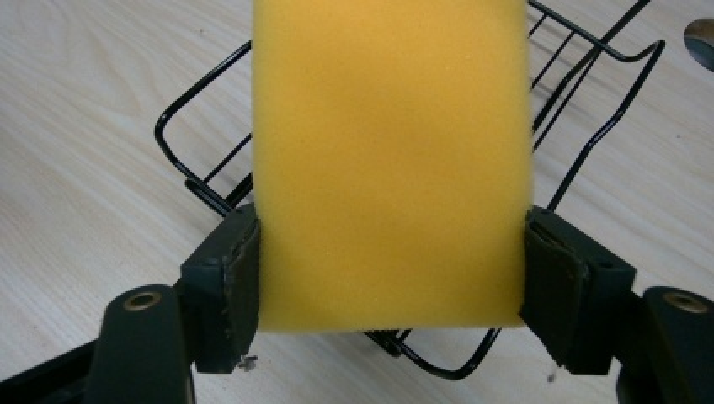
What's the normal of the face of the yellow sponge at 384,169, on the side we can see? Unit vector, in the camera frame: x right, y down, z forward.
x=-0.01, y=0.06, z=-1.00

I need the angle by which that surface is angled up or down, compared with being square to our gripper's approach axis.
15° up

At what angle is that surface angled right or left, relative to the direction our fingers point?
1° left

